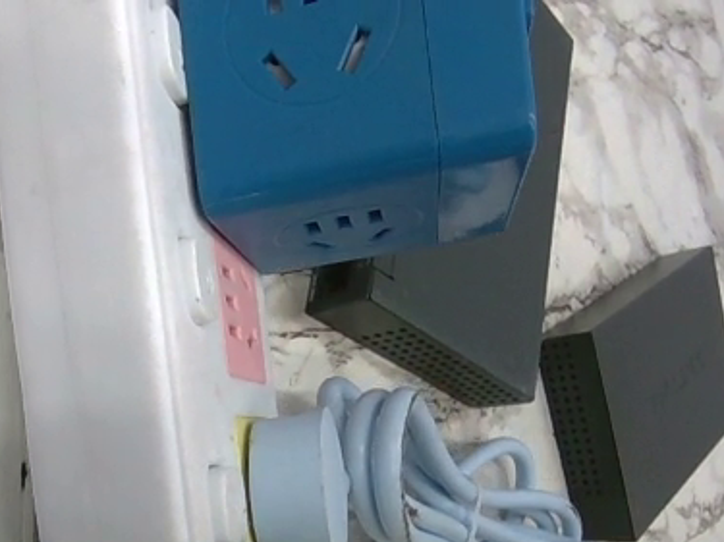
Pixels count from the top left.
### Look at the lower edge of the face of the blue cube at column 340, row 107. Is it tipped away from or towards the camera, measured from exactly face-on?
Towards

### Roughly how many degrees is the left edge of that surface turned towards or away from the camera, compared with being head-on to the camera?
6 deg away

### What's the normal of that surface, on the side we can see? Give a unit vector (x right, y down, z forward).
x=-0.06, y=-0.15, z=-0.99

